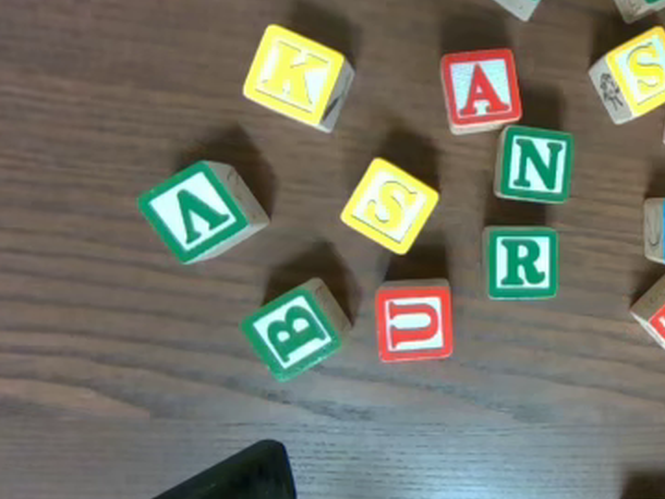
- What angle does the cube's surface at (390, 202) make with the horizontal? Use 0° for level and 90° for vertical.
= 2 degrees
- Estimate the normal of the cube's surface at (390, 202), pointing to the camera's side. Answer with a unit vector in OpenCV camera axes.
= x=-0.19, y=0.06, z=-0.98
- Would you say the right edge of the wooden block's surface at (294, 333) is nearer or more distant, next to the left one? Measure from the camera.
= nearer
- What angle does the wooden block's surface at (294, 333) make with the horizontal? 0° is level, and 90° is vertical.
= 1 degree
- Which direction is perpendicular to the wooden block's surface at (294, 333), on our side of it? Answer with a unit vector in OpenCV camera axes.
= x=-0.19, y=0.08, z=-0.98
